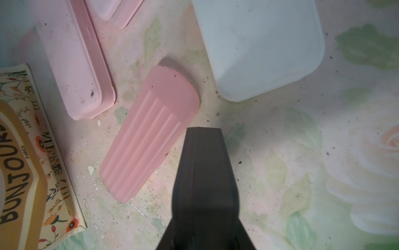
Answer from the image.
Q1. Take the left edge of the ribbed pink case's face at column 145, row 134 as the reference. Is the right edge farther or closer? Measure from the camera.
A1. Closer.

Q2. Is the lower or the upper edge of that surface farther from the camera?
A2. Lower.

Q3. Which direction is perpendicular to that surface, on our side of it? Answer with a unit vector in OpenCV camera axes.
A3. [-0.35, 0.16, -0.93]

